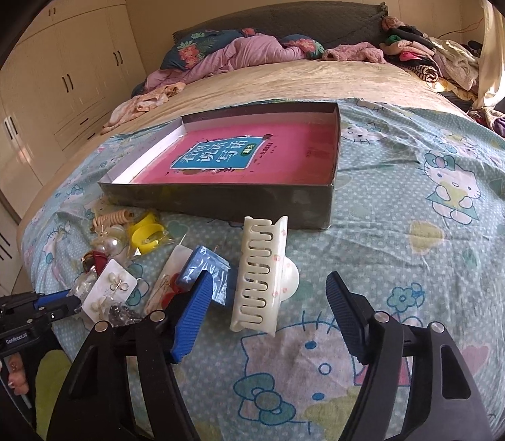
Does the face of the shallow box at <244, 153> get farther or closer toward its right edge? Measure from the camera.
closer

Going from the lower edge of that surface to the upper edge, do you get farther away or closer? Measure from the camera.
farther away

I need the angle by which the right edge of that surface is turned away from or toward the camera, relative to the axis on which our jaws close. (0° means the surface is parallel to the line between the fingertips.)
9° toward

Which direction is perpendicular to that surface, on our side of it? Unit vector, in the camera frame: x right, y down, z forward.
[-0.20, -0.68, -0.70]

